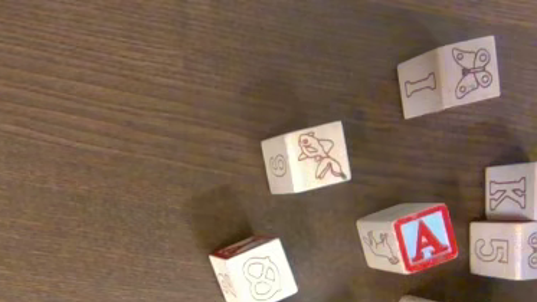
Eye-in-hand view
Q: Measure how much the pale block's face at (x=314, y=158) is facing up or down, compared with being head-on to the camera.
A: up by 5 deg
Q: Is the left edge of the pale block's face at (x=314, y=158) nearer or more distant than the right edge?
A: nearer
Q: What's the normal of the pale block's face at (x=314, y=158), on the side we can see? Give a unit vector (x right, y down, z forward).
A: [0.39, -0.09, -0.92]
